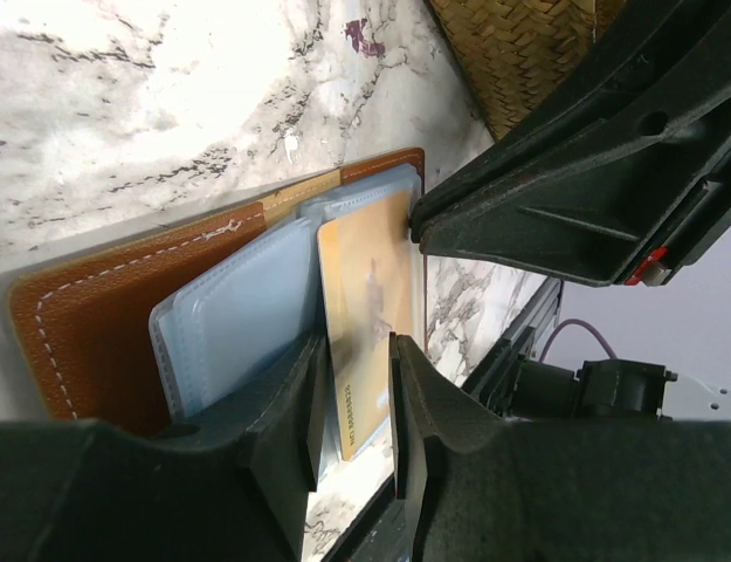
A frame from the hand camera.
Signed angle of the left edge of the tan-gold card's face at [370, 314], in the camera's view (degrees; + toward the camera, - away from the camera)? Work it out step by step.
Normal (right, down, forward): x=0.84, y=0.16, z=-0.51
Result: 60
